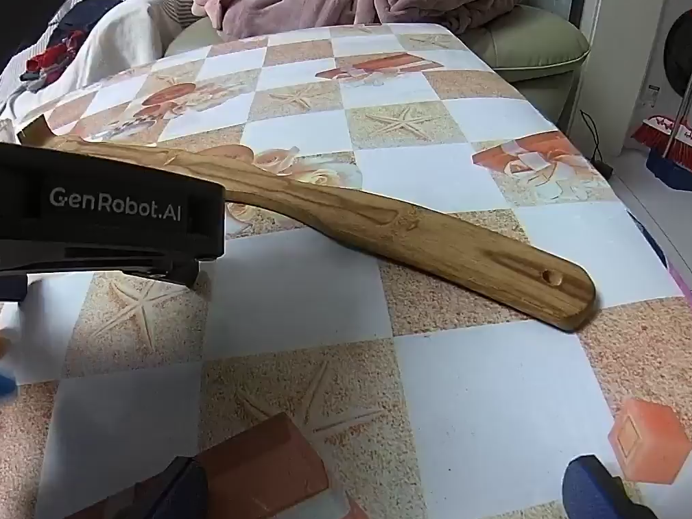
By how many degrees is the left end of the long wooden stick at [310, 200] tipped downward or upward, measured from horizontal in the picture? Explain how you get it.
Ends: left [20, 134]; right [593, 308]
Result: 17 degrees up
